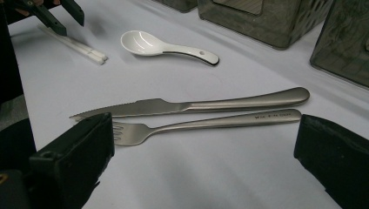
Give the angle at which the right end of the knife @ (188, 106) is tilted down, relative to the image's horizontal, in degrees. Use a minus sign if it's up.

-3

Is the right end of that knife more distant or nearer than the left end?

Nearer

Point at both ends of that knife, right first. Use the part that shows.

(309, 101) and (69, 112)

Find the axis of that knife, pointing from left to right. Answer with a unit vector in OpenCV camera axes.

(0.98, -0.05, -0.18)

